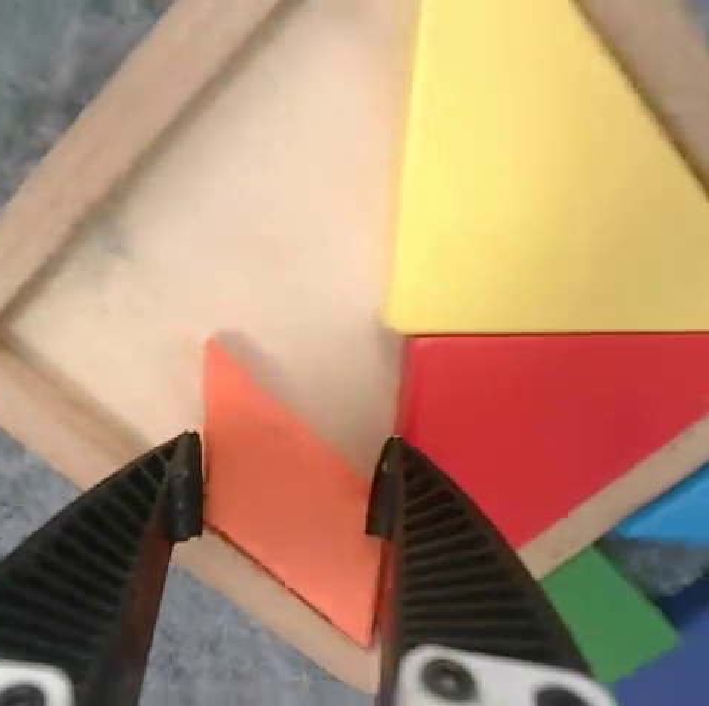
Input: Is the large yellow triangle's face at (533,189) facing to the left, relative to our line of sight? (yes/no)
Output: no
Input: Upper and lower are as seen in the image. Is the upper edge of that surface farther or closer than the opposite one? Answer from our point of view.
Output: closer
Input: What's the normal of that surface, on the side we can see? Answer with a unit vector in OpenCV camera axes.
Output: x=0.17, y=0.35, z=-0.92
